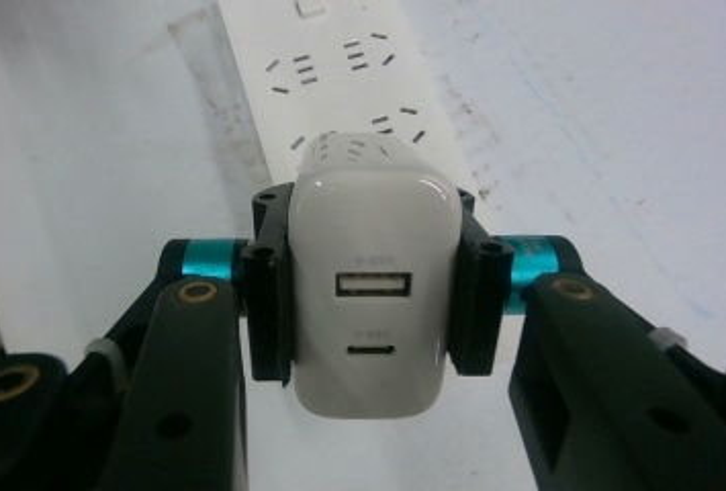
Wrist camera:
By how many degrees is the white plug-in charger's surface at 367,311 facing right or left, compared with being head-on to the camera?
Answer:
5° right.
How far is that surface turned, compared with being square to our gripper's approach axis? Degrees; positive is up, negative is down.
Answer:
-4
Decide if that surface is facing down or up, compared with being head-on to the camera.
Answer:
Down.
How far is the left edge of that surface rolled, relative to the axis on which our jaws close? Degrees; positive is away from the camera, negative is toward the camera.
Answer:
1
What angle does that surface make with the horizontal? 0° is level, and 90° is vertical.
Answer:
34°.
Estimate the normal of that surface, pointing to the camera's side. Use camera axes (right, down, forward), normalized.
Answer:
[0.07, 0.37, -0.93]
